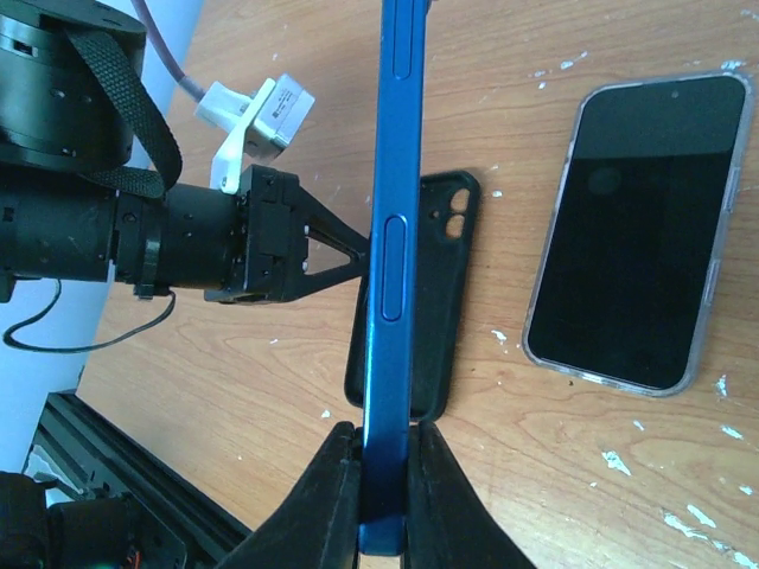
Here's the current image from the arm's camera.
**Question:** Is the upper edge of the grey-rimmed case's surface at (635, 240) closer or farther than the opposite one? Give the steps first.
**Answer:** Normal (right, down, forward): x=-0.62, y=-0.24, z=-0.75
Result: farther

